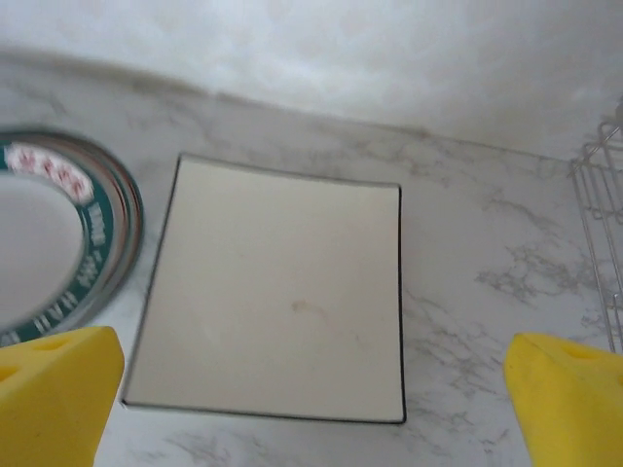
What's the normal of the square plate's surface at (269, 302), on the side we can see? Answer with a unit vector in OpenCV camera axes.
x=0.17, y=-0.39, z=-0.91
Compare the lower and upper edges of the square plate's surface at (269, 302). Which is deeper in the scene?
Upper
